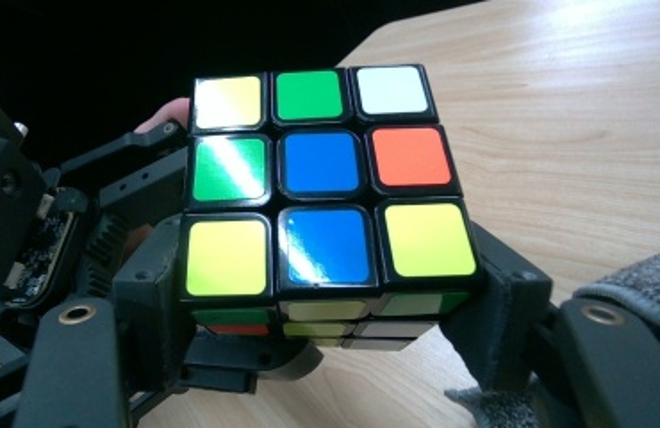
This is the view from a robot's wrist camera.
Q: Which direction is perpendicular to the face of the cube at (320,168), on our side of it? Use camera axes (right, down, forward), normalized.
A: [0.07, -0.39, -0.92]
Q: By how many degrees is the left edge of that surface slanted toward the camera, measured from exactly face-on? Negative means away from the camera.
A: 3
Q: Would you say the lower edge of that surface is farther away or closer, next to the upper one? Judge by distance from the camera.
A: closer
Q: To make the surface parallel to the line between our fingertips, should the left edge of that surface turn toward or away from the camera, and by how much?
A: turn it 3° toward the camera
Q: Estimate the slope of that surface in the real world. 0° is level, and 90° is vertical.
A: 39°
